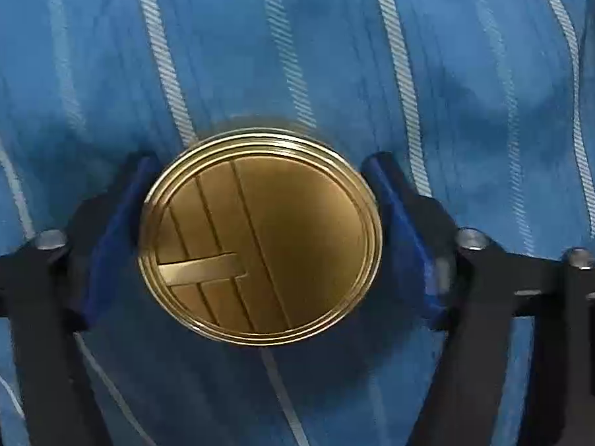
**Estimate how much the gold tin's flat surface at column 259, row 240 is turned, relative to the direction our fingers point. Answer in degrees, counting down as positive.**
-21

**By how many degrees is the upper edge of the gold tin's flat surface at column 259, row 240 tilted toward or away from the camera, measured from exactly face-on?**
21 degrees toward

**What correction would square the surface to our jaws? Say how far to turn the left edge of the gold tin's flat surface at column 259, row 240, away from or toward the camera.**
turn it 2 degrees toward the camera

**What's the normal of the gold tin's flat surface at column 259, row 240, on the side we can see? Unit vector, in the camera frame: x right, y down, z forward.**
[0.07, 0.32, -0.95]

